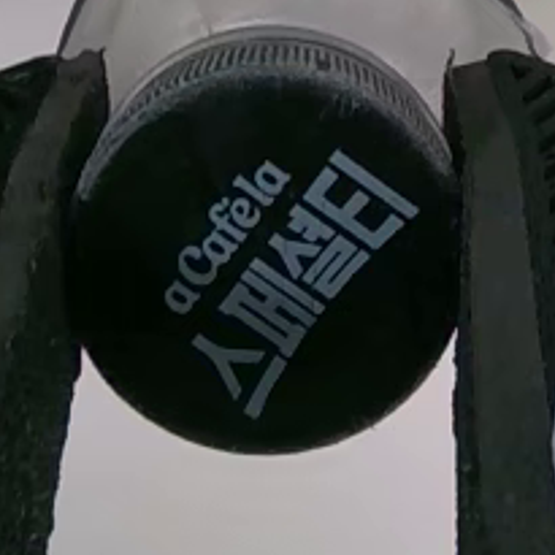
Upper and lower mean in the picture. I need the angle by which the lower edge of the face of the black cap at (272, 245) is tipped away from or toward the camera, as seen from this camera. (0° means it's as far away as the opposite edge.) Away by 26 degrees.
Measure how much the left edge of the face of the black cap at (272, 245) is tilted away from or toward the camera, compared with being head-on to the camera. Away by 3 degrees.
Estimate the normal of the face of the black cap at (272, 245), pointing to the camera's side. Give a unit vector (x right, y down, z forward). [-0.05, 0.46, -0.88]
